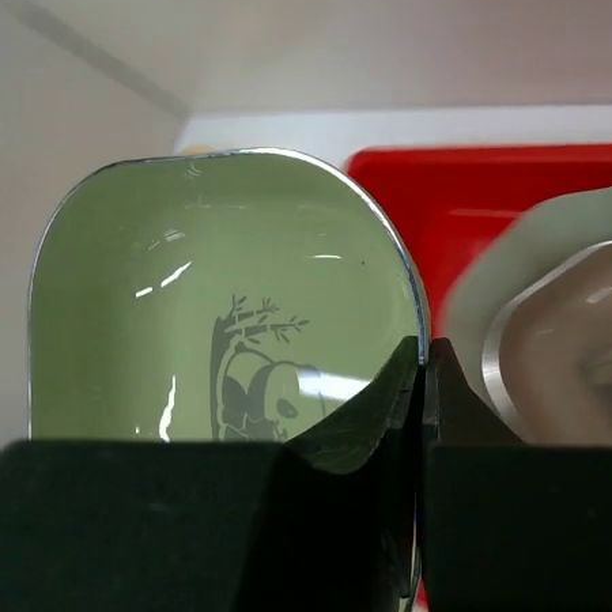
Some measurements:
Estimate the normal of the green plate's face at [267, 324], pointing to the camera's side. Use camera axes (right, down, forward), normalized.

[-0.55, 0.09, -0.83]

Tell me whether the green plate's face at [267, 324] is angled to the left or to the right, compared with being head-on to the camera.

Left.

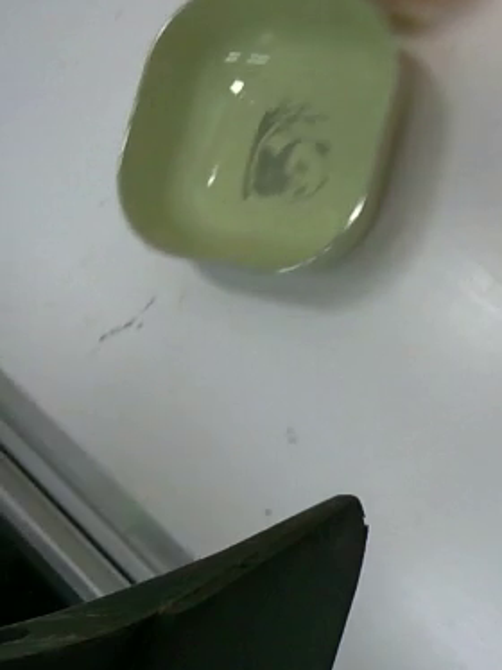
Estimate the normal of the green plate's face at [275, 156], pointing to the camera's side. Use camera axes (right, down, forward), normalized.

[-0.61, -0.21, -0.77]

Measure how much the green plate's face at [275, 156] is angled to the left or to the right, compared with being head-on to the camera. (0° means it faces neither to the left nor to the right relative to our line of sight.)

38 degrees left.

